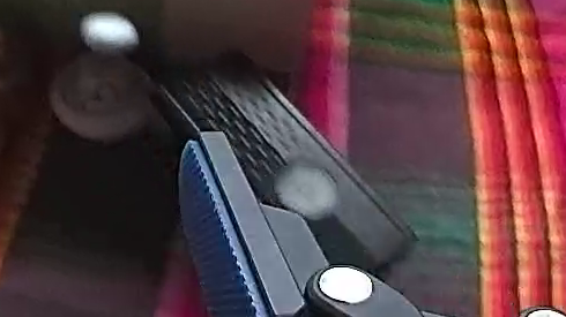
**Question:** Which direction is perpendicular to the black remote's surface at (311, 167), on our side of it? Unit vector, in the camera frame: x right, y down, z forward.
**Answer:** x=0.17, y=-0.56, z=-0.81

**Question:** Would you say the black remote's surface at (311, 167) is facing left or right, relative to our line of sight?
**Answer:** Right

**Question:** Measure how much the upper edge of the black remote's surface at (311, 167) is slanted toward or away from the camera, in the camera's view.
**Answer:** Away by 34 deg

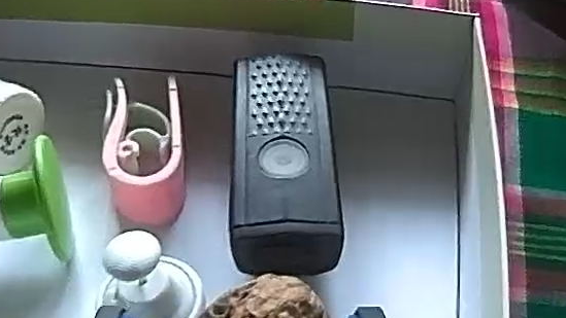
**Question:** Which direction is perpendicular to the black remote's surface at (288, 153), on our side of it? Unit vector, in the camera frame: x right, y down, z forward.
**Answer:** x=-0.01, y=-0.67, z=-0.74

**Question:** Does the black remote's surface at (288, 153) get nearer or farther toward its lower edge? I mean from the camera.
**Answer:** Nearer

